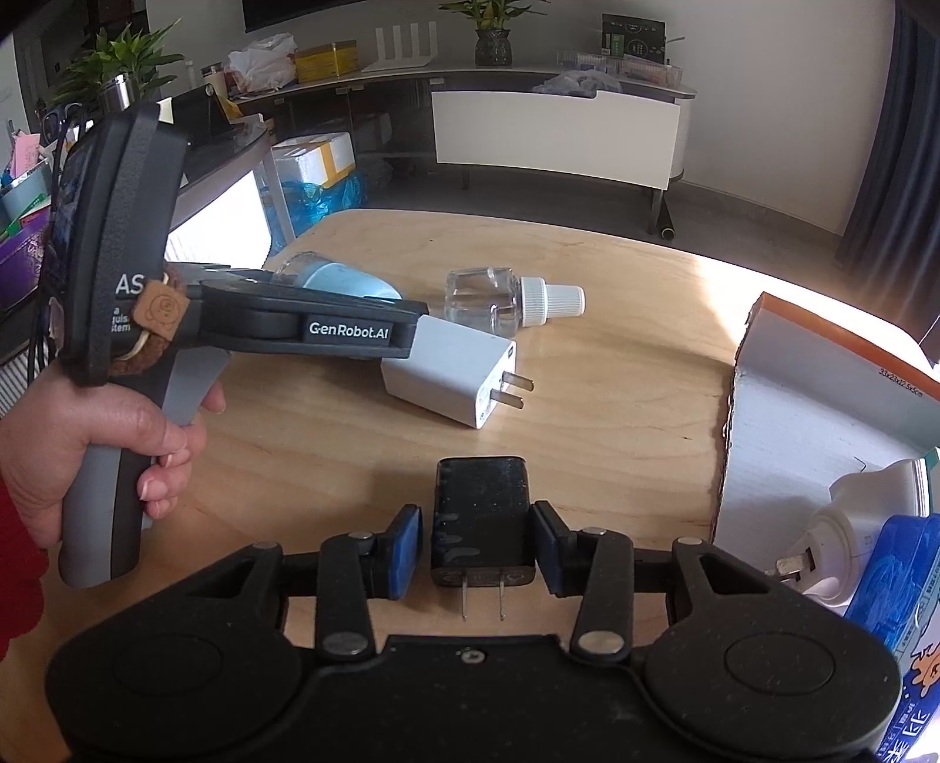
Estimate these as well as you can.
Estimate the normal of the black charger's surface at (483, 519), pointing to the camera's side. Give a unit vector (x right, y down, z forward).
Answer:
(-0.03, -0.73, -0.68)
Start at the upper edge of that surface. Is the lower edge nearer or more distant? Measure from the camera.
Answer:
nearer
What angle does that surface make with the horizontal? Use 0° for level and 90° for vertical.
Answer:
3°
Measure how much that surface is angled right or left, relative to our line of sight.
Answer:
0°
